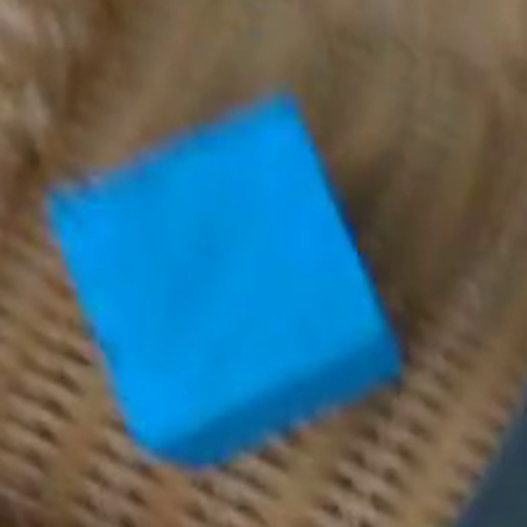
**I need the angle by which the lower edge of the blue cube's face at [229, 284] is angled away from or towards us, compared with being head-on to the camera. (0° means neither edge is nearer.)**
Towards by 8°.

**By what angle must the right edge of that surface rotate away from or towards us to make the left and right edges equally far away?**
Turn it away from us by 10°.

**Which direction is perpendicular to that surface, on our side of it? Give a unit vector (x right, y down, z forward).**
[-0.15, -0.15, -0.98]

